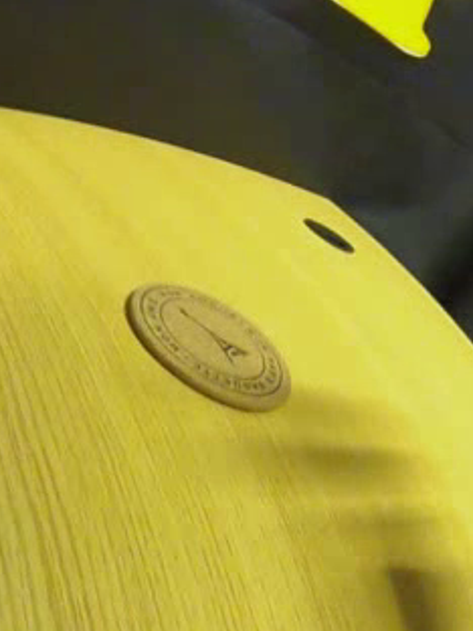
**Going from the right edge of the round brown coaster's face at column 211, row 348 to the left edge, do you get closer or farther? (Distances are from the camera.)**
Closer.

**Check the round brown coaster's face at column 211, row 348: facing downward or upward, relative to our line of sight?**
Up.

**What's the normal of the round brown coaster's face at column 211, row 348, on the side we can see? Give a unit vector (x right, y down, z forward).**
x=0.52, y=-0.74, z=-0.43

